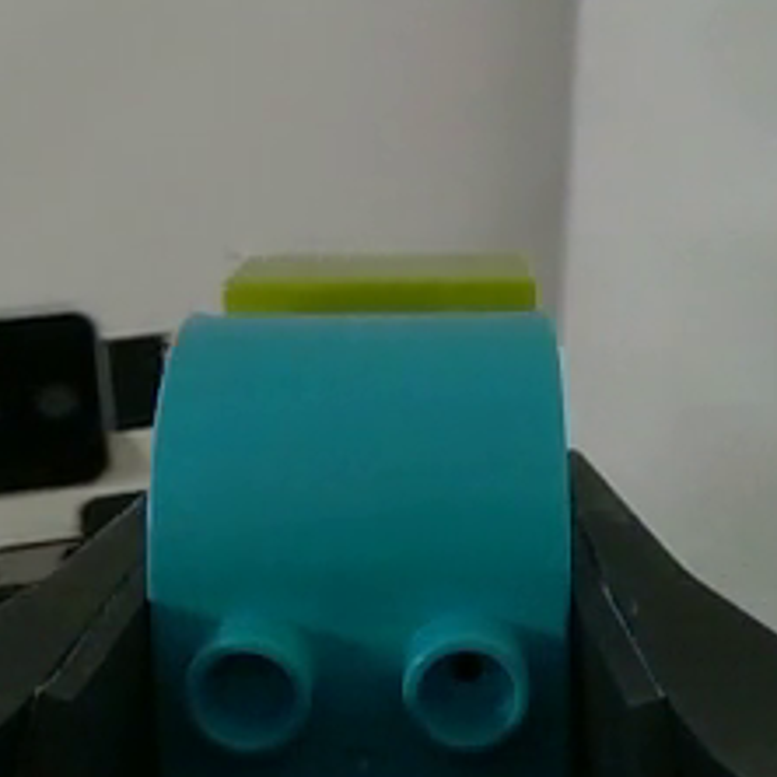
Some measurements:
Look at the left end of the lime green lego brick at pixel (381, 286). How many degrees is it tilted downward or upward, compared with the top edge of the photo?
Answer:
0°
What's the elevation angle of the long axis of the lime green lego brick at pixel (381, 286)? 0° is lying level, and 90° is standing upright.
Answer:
78°
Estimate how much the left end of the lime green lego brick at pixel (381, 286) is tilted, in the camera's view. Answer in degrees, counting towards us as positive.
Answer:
-5
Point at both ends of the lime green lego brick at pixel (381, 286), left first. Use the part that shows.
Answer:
(225, 287) and (537, 285)
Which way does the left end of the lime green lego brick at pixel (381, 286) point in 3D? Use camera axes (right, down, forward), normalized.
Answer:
(-1.00, 0.00, 0.08)
